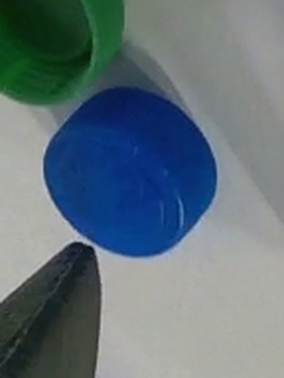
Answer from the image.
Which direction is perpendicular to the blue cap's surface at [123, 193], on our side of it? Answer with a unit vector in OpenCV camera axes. [-0.44, 0.47, -0.77]
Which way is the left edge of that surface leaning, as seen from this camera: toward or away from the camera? away from the camera
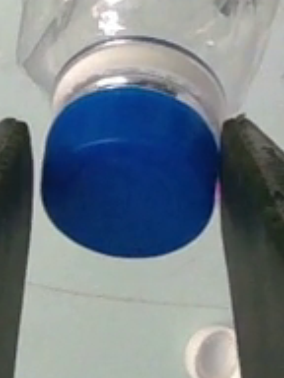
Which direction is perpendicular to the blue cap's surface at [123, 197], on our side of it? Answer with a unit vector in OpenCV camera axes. [-0.05, 0.68, -0.74]
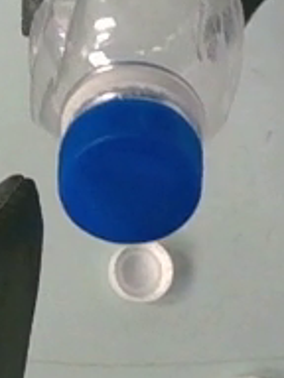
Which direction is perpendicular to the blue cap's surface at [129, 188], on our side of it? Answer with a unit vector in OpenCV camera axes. [0.03, 0.51, -0.86]
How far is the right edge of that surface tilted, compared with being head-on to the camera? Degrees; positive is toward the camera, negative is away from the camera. -1
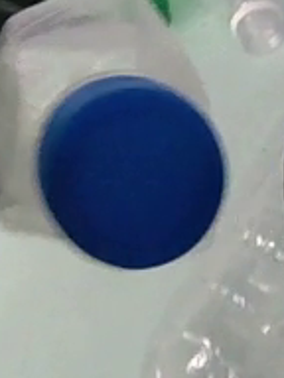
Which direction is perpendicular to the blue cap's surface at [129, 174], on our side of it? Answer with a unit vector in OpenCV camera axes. [0.26, 0.27, -0.93]
